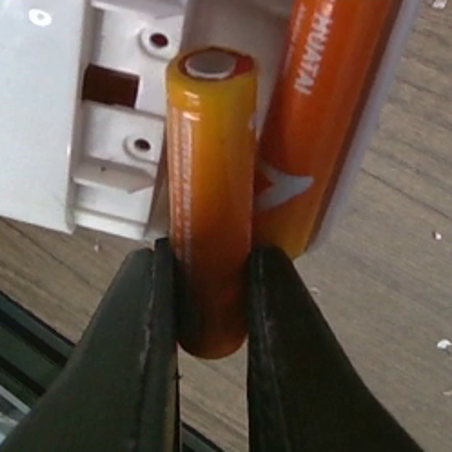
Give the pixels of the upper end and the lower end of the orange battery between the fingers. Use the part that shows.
210,48 and 213,356
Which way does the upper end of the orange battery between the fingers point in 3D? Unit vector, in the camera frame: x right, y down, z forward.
[0.00, -0.76, -0.65]
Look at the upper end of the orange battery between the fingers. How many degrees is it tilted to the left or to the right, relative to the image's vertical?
0 deg
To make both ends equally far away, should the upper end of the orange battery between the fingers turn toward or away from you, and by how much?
Turn it 40 deg away from me
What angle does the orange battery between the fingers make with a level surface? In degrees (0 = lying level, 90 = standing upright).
13 deg
